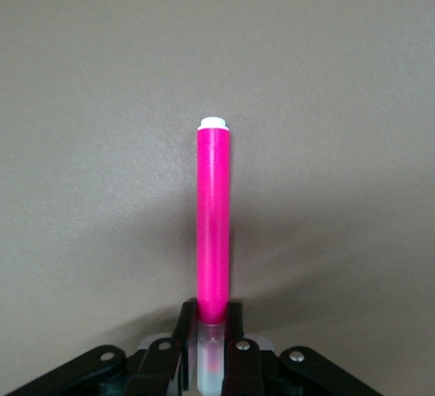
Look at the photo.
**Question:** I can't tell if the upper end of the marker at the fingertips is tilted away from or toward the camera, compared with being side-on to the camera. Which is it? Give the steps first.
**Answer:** Ends: upper x=213, y=117; lower x=211, y=395
Axis, lower to upper (right, down, forward): [0.01, -0.99, -0.13]
Result: Toward.

